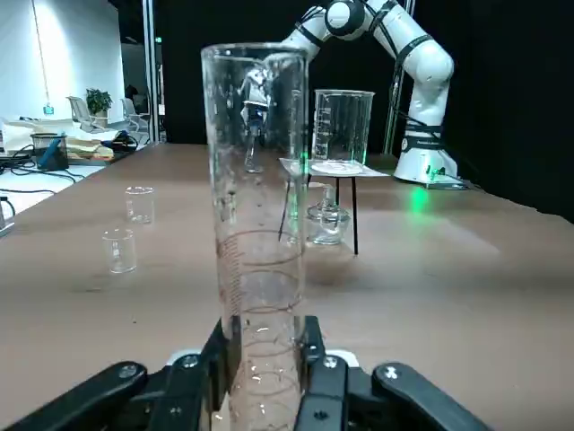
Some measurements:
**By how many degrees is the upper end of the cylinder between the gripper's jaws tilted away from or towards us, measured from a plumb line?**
4° away

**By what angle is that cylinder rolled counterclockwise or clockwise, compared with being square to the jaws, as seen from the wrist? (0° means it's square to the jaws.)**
1° CCW

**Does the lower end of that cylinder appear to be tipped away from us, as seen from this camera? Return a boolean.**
true

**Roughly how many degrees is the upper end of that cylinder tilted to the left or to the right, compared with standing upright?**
5° left

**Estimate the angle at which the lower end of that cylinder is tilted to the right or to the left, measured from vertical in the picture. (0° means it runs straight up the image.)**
3° right

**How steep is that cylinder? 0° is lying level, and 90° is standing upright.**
84°

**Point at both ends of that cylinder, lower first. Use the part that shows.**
(x=270, y=430) and (x=250, y=44)

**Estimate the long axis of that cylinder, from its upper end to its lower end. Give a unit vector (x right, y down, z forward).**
[0.03, 0.97, 0.26]

